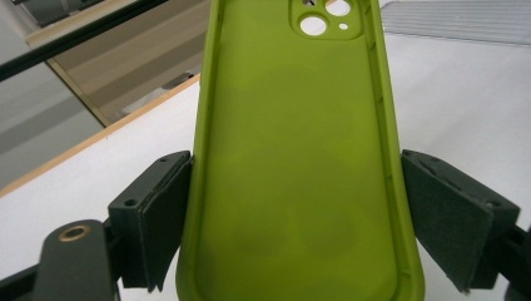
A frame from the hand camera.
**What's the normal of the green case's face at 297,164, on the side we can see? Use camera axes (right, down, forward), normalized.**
x=0.00, y=-0.34, z=-0.94

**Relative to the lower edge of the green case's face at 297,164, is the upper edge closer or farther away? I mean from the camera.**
farther away

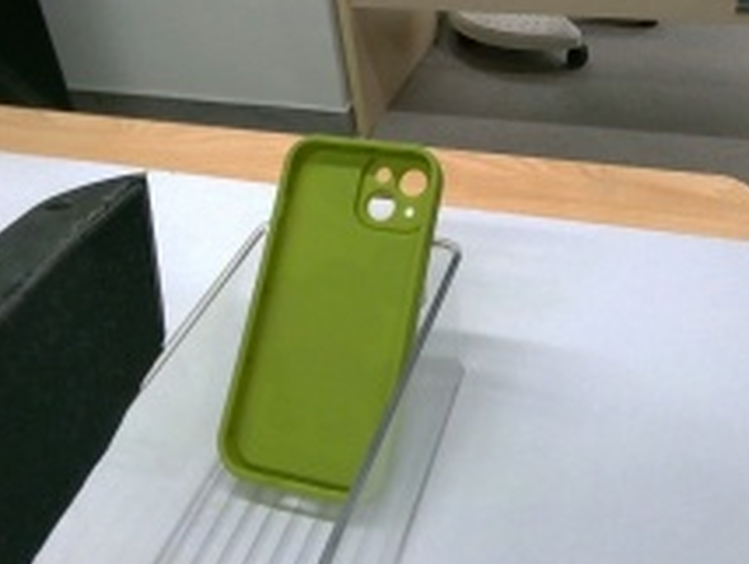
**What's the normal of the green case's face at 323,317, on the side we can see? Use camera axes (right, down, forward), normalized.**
x=-0.28, y=-0.16, z=-0.95

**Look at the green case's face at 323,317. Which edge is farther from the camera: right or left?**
left

